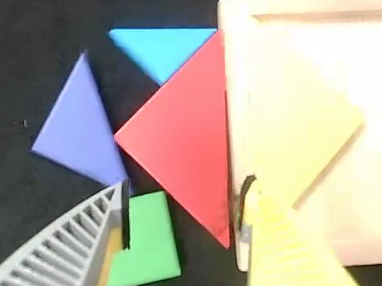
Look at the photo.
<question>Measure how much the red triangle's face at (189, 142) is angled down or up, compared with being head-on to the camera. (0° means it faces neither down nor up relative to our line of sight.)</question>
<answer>5 degrees up.</answer>
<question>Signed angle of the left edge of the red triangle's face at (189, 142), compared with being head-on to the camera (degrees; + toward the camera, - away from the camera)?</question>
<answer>7</answer>
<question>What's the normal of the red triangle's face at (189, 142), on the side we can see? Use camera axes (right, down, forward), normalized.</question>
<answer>x=0.12, y=-0.09, z=-0.99</answer>
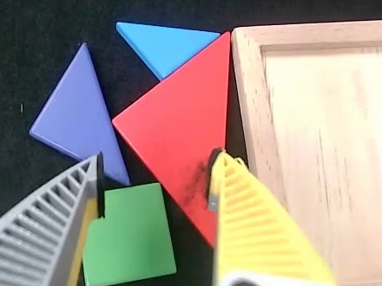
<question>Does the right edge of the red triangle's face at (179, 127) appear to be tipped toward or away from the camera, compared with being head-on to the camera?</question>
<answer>Away.</answer>
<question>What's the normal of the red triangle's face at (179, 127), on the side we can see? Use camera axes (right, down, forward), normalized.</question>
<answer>x=0.20, y=-0.16, z=-0.97</answer>
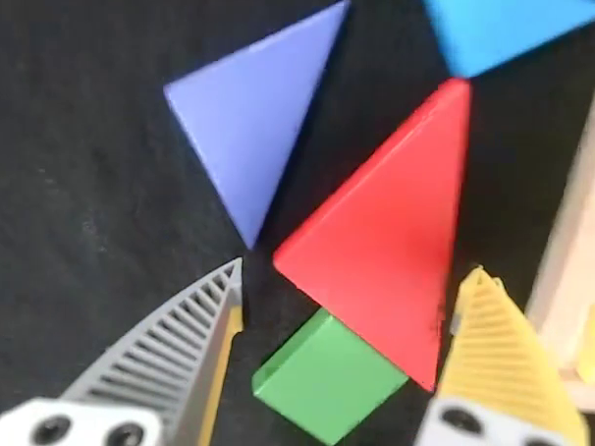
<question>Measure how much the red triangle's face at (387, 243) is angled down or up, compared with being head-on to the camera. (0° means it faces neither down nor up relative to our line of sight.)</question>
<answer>29 degrees down.</answer>
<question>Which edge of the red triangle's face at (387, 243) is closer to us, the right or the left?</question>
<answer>Left.</answer>
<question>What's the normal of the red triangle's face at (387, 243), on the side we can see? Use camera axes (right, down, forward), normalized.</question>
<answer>x=0.09, y=0.42, z=-0.90</answer>
